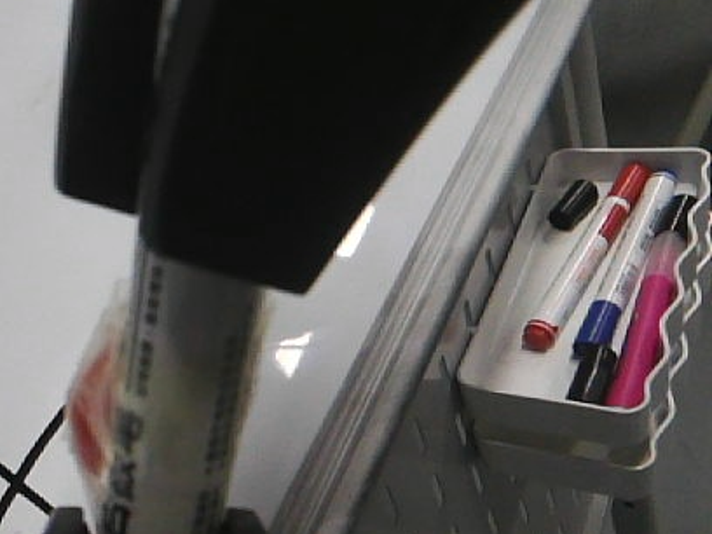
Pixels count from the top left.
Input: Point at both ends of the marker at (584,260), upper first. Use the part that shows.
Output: (641,164) and (531,349)
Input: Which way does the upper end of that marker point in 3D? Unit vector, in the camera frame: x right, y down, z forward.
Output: x=0.47, y=-0.64, z=0.61
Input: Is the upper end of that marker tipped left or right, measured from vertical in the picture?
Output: Right.
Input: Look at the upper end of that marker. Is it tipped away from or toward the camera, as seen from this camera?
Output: Away.
